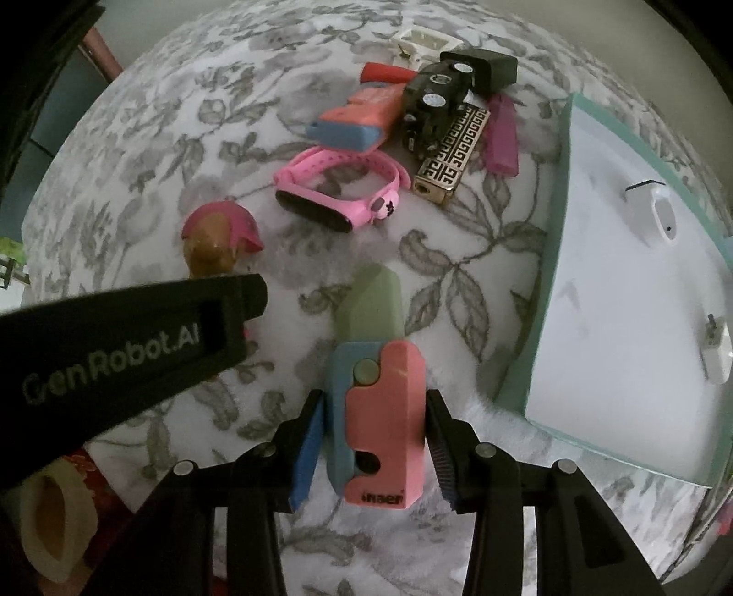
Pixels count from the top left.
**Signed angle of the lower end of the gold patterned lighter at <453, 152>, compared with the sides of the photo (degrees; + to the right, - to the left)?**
-30

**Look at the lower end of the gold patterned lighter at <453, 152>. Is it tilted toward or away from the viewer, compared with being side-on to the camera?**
Toward the viewer.

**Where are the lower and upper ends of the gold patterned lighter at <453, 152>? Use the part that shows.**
<426, 199> and <480, 106>

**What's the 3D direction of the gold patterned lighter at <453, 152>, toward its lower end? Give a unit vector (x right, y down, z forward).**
x=-0.48, y=0.86, z=-0.16

